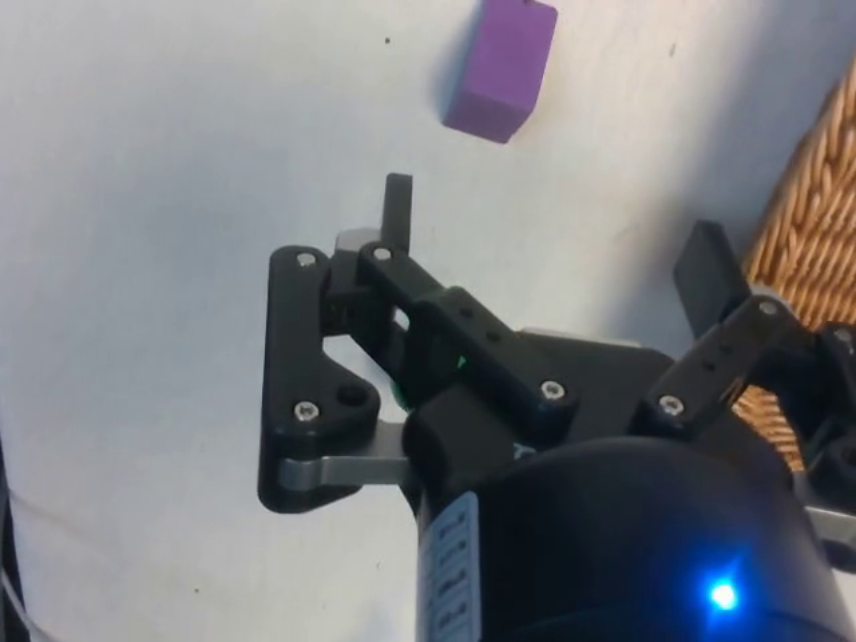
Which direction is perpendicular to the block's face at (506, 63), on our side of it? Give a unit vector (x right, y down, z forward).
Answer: [0.14, -0.10, -0.99]
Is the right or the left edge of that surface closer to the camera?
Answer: Left.
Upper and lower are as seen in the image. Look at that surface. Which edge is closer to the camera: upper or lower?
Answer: Lower.
